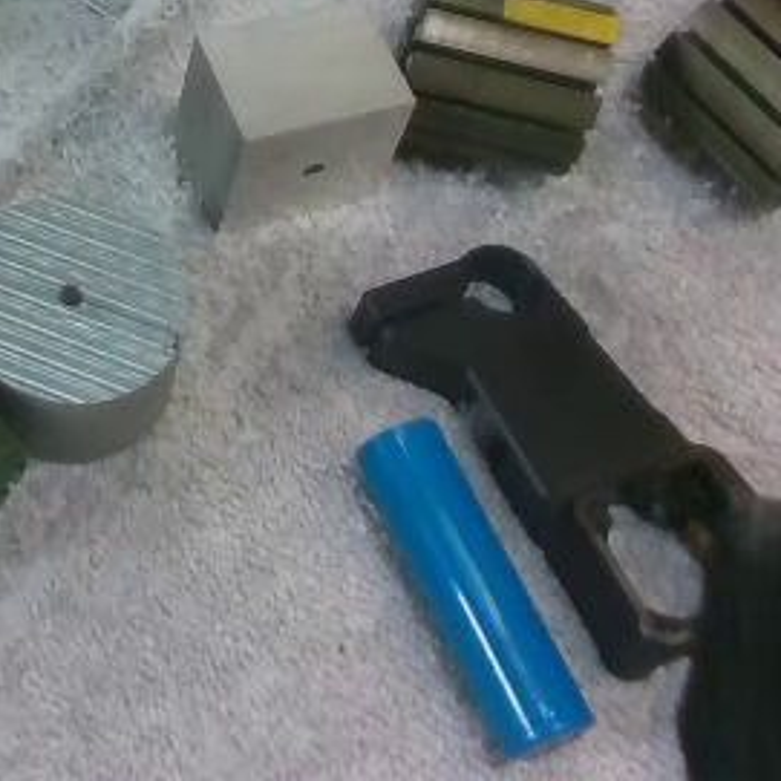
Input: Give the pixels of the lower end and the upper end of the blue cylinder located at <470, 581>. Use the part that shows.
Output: <558, 743> and <388, 429>
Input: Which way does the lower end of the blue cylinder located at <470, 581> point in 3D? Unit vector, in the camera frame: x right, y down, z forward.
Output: [0.44, 0.85, -0.28]
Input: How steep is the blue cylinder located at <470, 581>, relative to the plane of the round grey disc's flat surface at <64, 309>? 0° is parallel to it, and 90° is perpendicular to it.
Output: 2 degrees
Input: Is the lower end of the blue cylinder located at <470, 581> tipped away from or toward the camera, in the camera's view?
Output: toward
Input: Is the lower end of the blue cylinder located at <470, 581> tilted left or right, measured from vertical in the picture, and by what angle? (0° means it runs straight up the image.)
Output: 28 degrees right
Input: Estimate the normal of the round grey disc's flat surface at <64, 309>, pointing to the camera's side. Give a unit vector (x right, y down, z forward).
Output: [0.26, -0.45, -0.86]
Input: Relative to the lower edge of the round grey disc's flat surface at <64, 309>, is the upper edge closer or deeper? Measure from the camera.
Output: deeper
